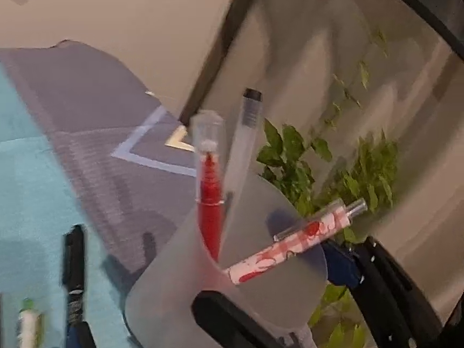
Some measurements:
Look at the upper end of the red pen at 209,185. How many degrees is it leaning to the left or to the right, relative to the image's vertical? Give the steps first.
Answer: Ends: upper 203,110; lower 210,261
Result: 3° left
